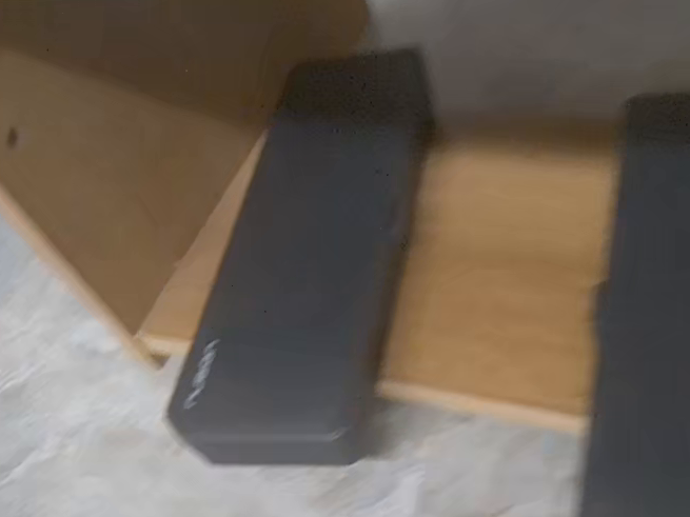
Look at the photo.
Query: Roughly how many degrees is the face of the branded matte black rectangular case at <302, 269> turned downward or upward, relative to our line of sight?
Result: 45° up.
